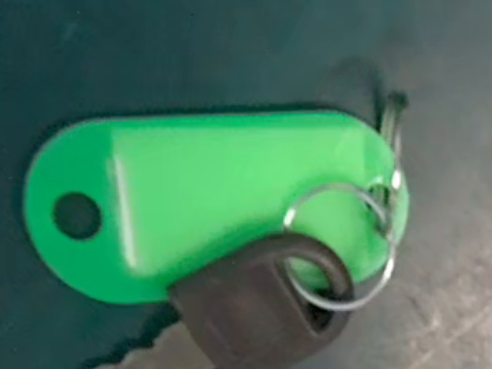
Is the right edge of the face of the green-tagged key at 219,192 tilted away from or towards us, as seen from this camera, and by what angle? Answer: towards us by 2 deg
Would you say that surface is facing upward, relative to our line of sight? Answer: no
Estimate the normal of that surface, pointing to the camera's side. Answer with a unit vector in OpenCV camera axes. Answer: (-0.02, 0.19, -0.98)
